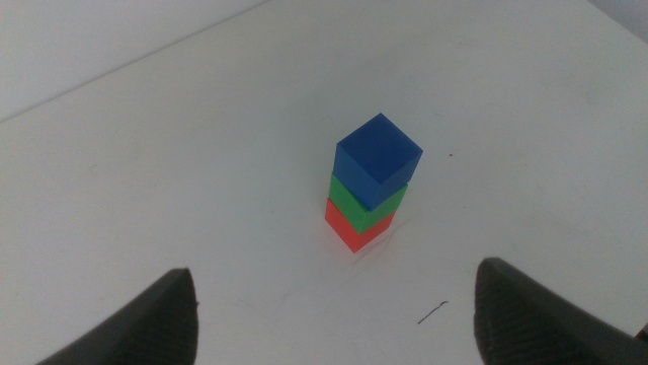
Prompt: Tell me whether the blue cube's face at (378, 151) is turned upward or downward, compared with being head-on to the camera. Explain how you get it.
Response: Normal (right, down, forward): [0.02, -0.46, -0.89]
Result: Up

